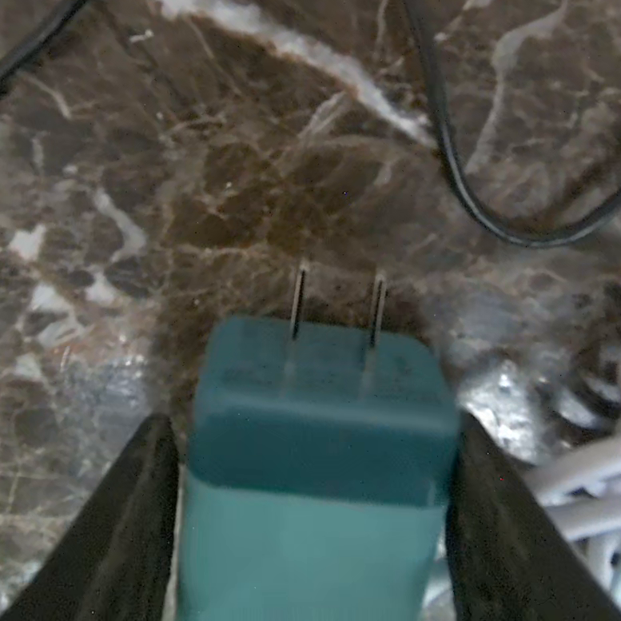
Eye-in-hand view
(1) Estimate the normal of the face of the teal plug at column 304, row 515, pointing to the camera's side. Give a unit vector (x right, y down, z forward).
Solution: [0.05, 0.38, -0.92]
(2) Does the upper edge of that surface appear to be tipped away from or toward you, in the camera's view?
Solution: Toward me.
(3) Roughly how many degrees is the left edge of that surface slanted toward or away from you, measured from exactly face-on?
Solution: 3 deg toward me.
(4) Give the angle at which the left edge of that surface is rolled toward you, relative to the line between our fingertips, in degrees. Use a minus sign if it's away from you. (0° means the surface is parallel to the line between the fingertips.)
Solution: 1
